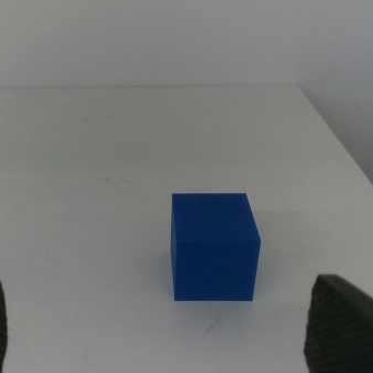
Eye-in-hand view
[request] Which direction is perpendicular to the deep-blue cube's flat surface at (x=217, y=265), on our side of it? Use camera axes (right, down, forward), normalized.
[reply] [0.06, 0.57, -0.82]
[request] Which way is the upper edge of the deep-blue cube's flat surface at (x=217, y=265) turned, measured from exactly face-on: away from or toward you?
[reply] toward
